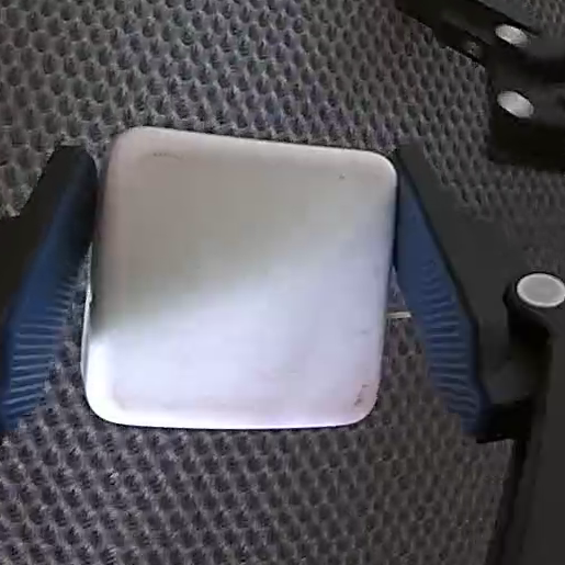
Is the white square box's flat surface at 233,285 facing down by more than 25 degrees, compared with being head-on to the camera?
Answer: No.
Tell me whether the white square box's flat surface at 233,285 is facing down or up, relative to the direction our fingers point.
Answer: Up.
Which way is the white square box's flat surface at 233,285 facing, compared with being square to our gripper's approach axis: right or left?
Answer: Right.
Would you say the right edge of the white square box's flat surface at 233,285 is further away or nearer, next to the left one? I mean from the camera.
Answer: Further away.
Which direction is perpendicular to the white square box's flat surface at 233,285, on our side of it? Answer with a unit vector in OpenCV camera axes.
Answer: (0.22, 0.26, -0.94)
